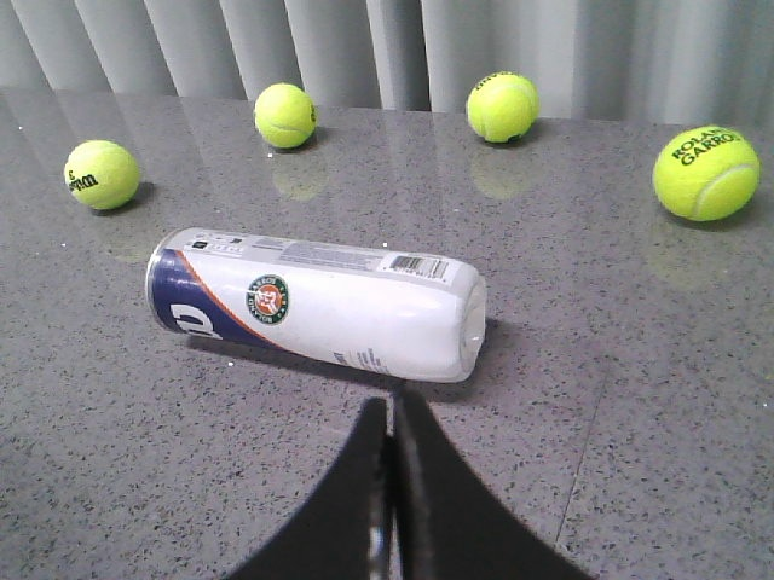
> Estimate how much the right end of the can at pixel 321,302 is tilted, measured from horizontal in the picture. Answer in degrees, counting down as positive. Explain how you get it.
Ends: right 485,330; left 147,271
Result: 10
